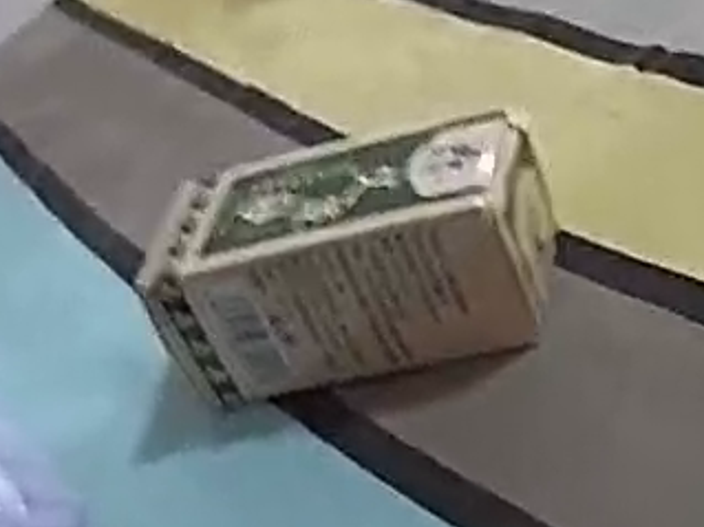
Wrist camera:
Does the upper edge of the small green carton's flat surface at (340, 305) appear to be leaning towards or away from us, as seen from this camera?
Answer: Towards us.
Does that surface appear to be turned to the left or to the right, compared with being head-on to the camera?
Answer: To the left.
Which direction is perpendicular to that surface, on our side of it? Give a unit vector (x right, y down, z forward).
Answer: (-0.24, 0.61, -0.75)
